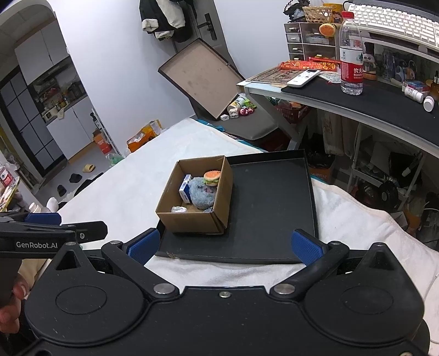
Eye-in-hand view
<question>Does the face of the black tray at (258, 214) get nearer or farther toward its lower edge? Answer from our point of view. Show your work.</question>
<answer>Normal (right, down, forward): x=-0.28, y=-0.70, z=-0.66
Result: nearer</answer>
